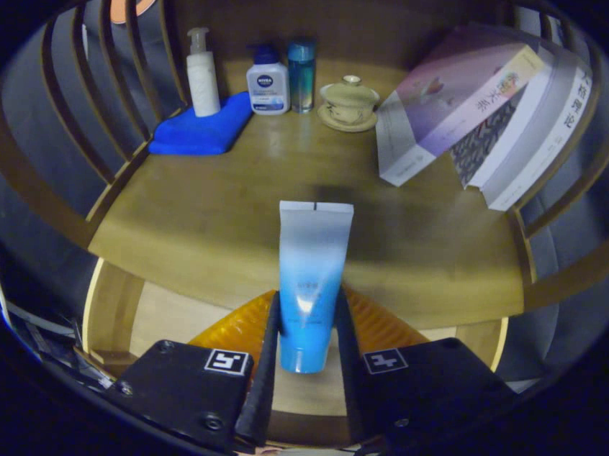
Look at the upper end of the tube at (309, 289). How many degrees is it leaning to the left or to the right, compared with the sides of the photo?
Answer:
6° to the right
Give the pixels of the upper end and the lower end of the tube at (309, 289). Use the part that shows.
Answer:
(317, 202) and (300, 373)
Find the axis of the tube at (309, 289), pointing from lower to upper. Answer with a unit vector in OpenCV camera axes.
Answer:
(0.08, -1.00, -0.01)
